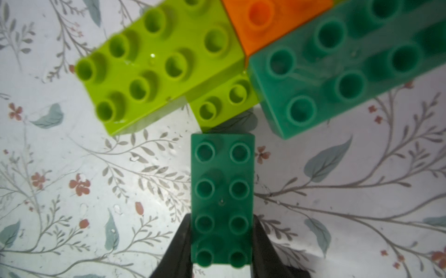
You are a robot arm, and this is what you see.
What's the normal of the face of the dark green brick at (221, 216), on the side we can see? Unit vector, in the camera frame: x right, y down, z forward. x=0.01, y=0.04, z=-1.00
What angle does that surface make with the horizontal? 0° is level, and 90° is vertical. 9°.
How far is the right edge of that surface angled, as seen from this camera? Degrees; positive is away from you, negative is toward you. 0
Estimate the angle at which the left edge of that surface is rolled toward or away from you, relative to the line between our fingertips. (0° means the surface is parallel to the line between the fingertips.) 0°.
